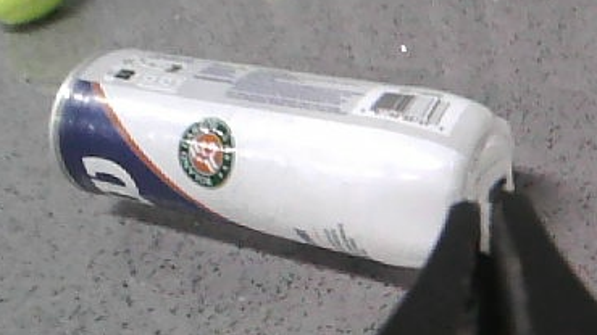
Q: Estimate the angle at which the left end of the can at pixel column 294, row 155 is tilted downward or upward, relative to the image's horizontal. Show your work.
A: Ends: left column 53, row 107; right column 509, row 198
Result: 11 deg upward
